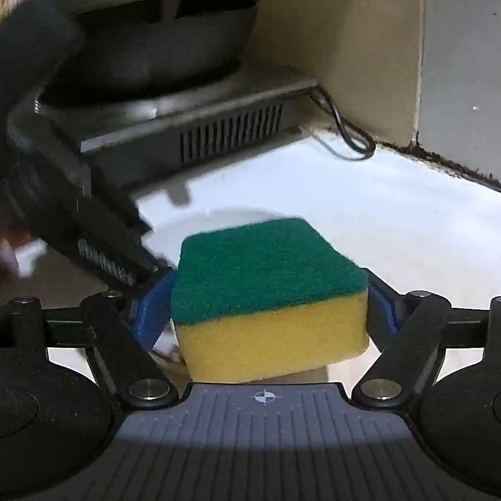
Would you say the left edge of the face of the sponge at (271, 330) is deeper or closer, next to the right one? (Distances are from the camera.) Closer.
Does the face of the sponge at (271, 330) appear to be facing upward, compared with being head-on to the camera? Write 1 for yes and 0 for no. 0
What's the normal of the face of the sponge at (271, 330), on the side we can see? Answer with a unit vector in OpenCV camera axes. [0.10, 0.32, -0.94]
